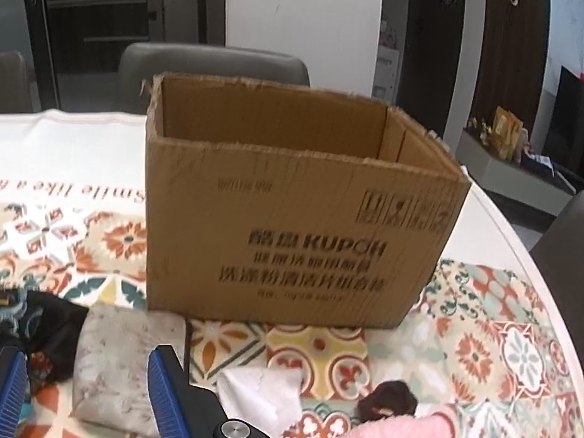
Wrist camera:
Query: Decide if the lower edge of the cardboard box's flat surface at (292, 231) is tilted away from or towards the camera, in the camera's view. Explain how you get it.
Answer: Normal (right, down, forward): [0.18, 0.60, -0.78]
Result: away
